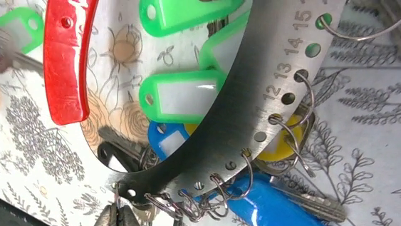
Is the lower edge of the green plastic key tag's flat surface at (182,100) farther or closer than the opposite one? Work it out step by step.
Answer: Normal (right, down, forward): [-0.40, 0.21, -0.89]
Result: farther
